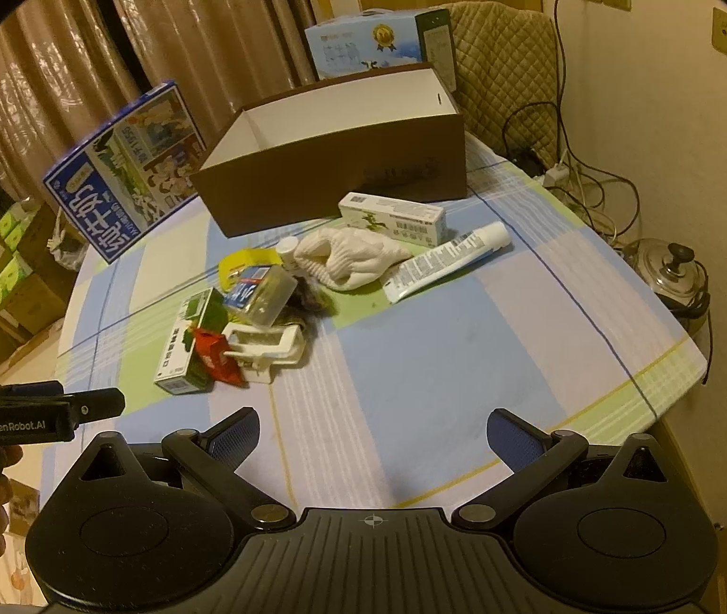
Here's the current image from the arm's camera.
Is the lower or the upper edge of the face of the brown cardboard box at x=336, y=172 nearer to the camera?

Upper

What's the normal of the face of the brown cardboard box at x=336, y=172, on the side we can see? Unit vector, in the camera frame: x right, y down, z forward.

x=-0.02, y=0.82, z=-0.58

